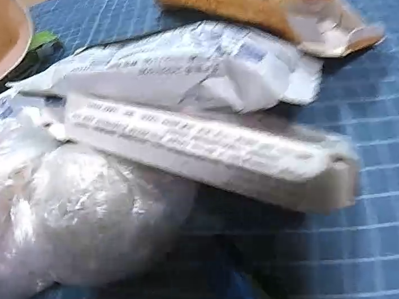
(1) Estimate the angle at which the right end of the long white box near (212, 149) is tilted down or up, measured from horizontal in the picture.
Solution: 14° down
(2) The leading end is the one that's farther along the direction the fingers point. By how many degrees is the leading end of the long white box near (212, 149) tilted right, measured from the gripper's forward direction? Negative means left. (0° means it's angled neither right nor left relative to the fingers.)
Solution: -45
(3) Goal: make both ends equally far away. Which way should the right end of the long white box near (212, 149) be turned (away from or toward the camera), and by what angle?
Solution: turn it 29° away from the camera
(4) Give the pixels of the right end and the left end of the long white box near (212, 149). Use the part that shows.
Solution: (357, 189) and (62, 113)
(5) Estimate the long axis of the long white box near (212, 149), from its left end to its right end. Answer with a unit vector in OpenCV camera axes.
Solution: [0.87, 0.22, -0.43]
